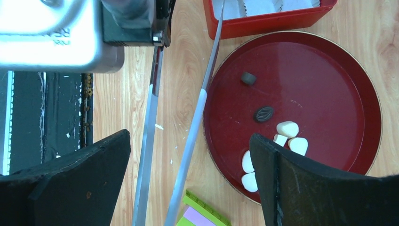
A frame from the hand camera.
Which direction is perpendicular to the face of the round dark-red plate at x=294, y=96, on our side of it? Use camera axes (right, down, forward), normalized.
x=0.03, y=-0.06, z=-1.00
